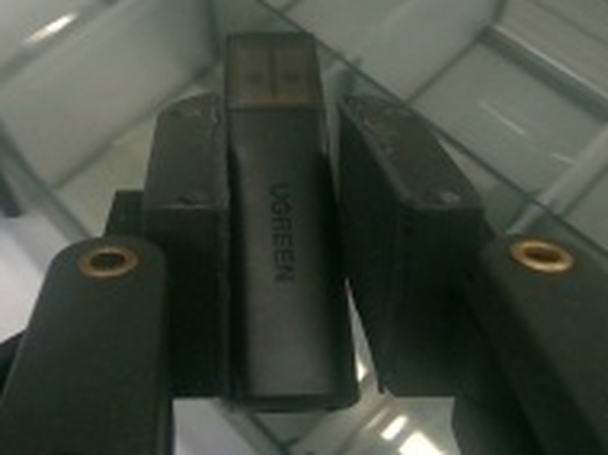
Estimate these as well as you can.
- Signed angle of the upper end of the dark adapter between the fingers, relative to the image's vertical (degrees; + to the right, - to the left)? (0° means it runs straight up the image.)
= -3
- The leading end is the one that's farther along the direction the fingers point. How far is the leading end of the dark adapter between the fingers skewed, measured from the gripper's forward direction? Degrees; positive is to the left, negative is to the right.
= 0
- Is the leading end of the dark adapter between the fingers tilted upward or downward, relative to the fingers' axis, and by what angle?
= 34 deg up
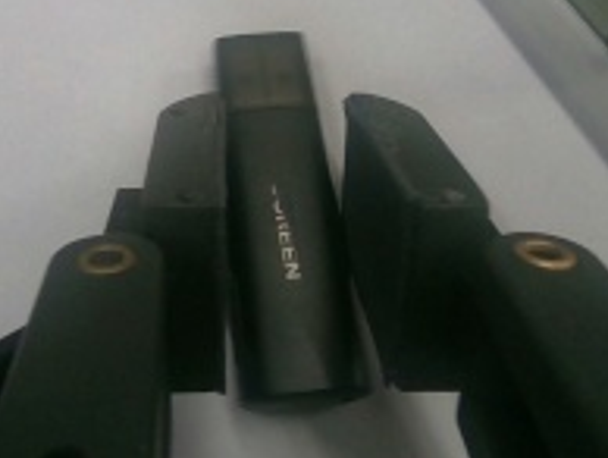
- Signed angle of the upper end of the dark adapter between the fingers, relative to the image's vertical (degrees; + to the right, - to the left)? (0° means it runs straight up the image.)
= -8
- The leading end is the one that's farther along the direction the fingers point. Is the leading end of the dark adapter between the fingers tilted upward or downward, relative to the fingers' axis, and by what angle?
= 42 deg up
